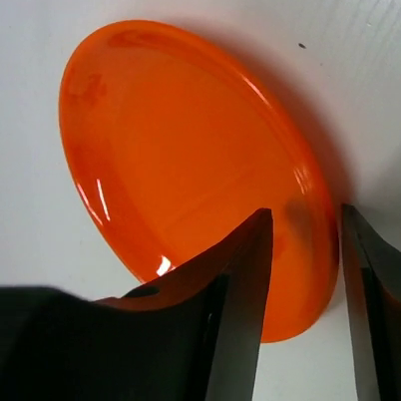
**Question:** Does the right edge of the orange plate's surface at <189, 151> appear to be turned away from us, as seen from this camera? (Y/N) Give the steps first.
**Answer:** Normal (right, down, forward): [-0.64, 0.49, -0.59]
Result: N

